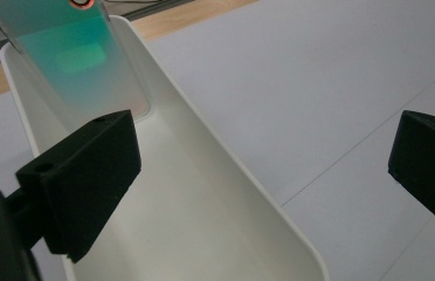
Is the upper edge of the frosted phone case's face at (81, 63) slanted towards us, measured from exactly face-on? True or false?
True

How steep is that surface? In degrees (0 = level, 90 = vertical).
70 degrees

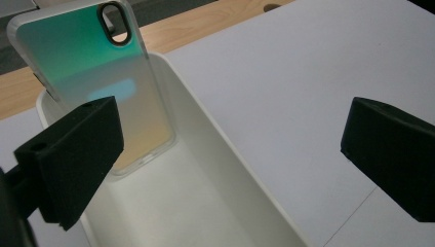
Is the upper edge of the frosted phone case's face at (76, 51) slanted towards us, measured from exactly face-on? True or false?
True

